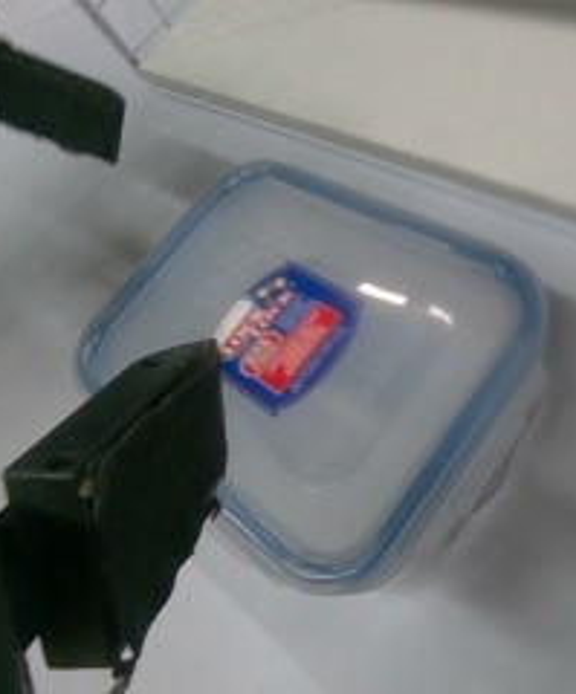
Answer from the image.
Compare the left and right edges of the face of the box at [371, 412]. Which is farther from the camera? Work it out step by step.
Normal (right, down, forward): (-0.46, -0.45, -0.77)
Result: The left edge
